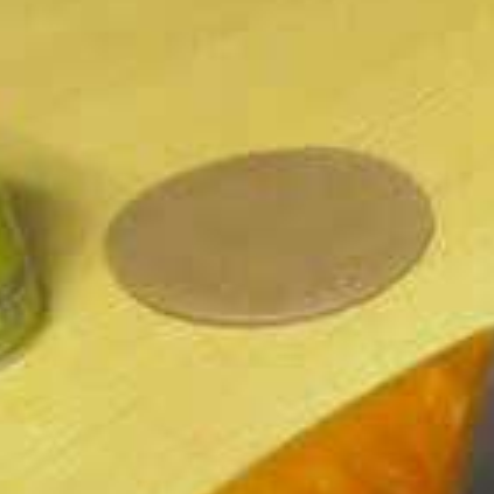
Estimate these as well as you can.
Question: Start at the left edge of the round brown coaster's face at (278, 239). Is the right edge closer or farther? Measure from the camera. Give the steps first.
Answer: Normal (right, down, forward): x=-0.18, y=-0.81, z=-0.56
Result: closer

